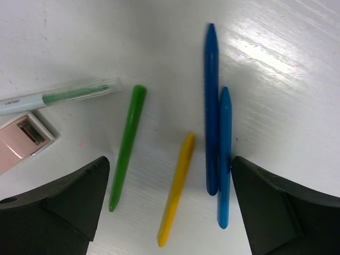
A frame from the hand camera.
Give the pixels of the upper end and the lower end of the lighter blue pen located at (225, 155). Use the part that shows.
(226, 87) and (222, 228)
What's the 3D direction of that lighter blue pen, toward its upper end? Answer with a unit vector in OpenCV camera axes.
[-0.09, -0.91, -0.41]
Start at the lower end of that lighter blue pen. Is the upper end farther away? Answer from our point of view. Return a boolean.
False
